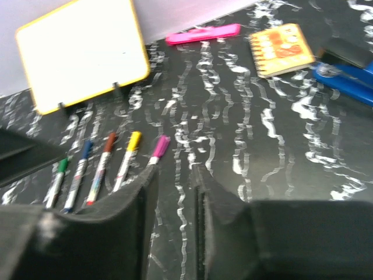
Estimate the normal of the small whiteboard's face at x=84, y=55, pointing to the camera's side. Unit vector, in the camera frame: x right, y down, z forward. x=-0.25, y=0.06, z=-0.97
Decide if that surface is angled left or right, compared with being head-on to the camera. left
